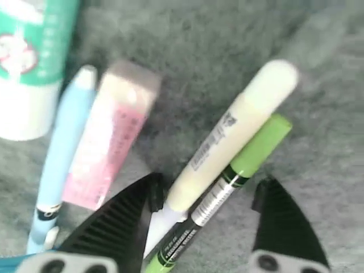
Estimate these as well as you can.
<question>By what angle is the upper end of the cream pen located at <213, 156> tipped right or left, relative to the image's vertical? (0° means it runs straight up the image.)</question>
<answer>38 degrees right</answer>
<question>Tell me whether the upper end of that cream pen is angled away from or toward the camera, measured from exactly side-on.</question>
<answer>toward</answer>
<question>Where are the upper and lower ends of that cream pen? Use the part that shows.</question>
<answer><287, 61> and <139, 252></answer>
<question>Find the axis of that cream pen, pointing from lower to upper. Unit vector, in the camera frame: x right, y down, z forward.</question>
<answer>(0.45, -0.71, -0.54)</answer>
